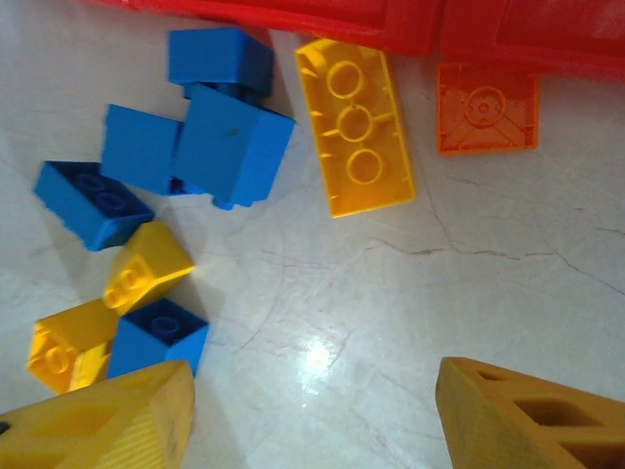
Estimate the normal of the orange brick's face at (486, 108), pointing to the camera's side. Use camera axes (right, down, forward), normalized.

x=-0.41, y=0.28, z=-0.87

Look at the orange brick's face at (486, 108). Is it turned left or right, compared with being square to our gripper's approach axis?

Left.

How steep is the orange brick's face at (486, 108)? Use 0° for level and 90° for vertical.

9°.

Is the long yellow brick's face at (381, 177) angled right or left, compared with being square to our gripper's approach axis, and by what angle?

Left by 25°.

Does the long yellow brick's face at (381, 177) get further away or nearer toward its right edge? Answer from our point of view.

Nearer.

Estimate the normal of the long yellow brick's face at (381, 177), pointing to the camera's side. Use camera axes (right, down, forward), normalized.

x=-0.40, y=0.07, z=-0.92

